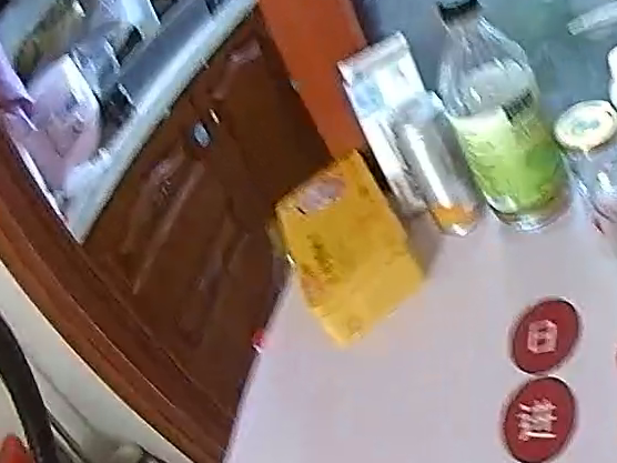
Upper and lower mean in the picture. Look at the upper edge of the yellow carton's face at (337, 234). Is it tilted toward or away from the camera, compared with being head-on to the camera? Away
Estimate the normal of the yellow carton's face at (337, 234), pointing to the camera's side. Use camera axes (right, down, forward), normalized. (-0.53, -0.69, -0.50)
